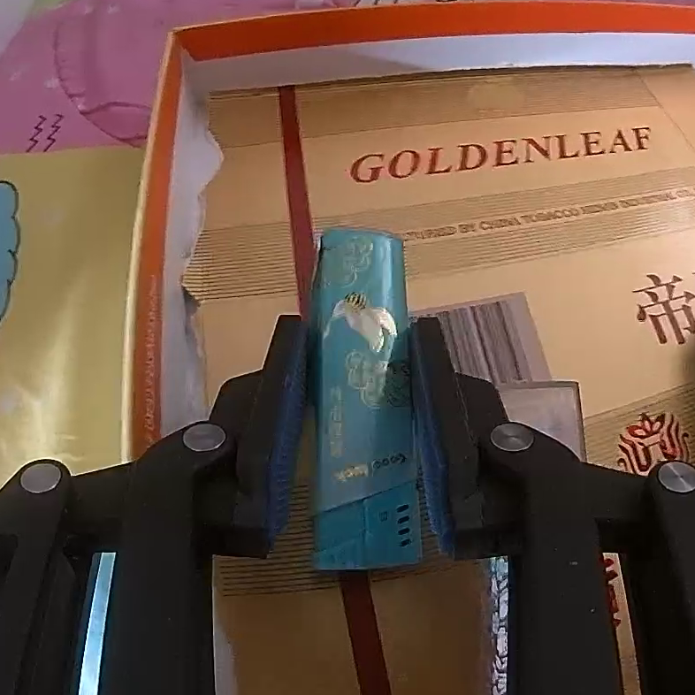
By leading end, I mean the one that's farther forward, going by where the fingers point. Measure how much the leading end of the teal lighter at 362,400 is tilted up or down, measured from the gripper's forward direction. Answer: 38° up
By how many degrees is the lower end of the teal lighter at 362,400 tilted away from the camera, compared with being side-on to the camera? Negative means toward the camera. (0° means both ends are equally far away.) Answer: -16
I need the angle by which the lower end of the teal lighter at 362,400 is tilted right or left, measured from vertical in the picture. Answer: 2° right
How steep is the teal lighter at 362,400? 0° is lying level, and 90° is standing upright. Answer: 4°
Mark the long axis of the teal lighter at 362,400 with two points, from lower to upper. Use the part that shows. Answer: 369,569 and 355,228
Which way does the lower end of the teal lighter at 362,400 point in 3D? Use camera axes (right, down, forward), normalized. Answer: x=0.03, y=0.94, z=-0.35
